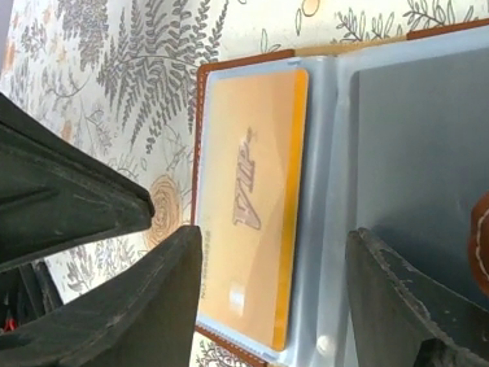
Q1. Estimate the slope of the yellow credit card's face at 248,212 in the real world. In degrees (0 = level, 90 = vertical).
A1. 2 deg

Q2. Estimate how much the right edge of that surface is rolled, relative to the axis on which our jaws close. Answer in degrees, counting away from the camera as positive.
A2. -51

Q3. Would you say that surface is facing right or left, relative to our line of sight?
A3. Left

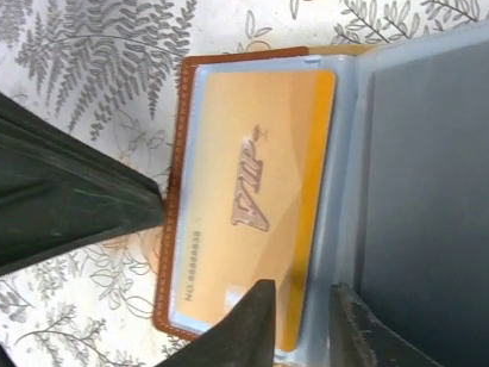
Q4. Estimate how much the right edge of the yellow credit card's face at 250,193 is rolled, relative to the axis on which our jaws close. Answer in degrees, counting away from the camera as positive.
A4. -36

